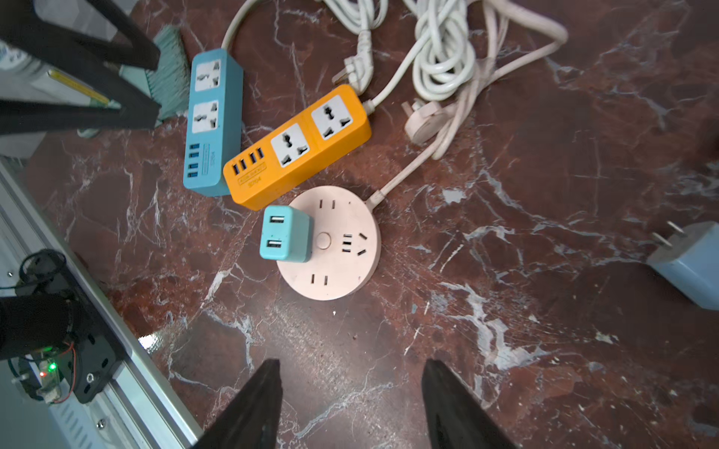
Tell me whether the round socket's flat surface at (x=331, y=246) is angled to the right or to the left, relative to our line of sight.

to the left

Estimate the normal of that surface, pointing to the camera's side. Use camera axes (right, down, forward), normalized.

(-0.19, -0.17, -0.97)

